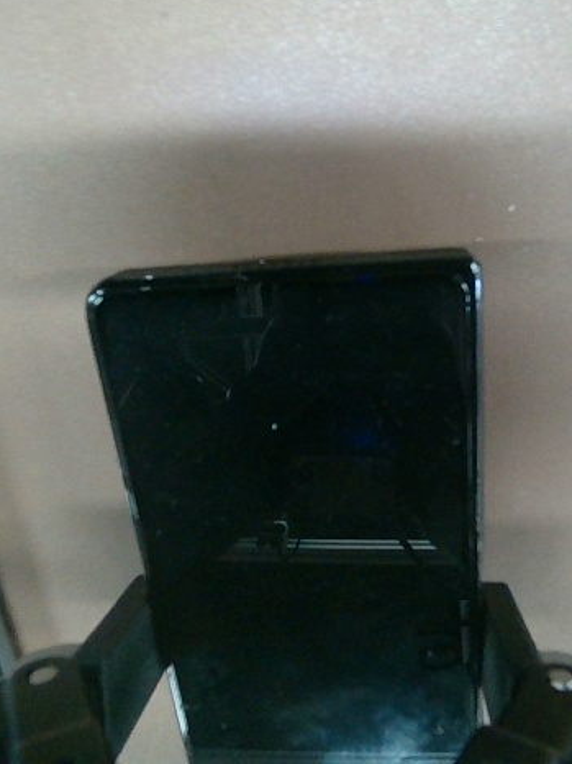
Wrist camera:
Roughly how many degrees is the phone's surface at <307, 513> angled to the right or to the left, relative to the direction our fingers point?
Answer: to the left by 3°
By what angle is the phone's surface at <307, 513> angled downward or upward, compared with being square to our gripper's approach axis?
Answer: downward by 12°
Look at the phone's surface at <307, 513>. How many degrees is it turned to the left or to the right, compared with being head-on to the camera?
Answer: to the left by 9°
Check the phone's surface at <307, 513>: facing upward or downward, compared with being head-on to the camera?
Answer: downward
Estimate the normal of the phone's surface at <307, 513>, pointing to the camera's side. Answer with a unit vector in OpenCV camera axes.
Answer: (-0.17, 0.33, -0.93)
